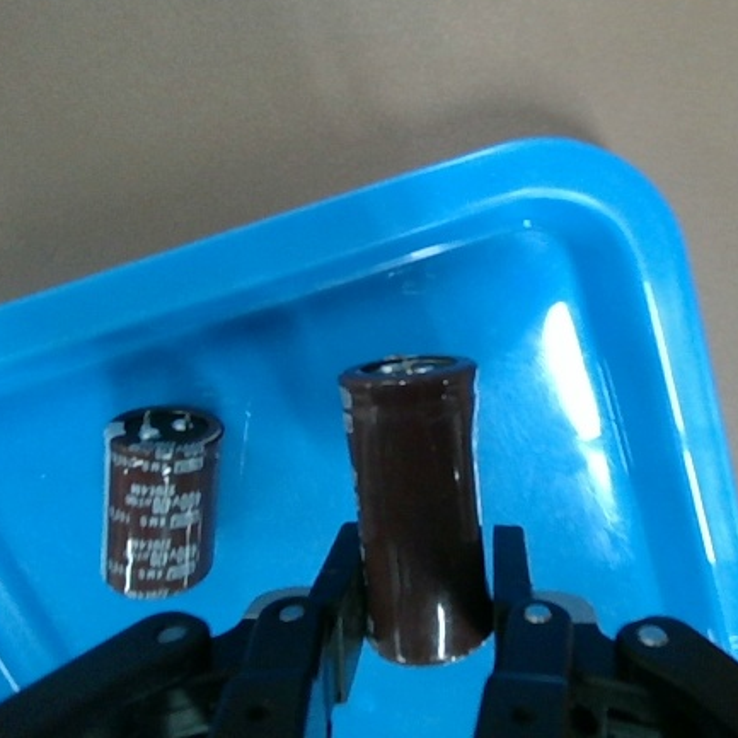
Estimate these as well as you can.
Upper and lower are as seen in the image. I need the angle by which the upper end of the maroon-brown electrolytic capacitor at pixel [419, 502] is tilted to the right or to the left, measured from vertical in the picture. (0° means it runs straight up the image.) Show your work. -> Ends: upper [406, 356]; lower [433, 663]
Result: 5 degrees left.
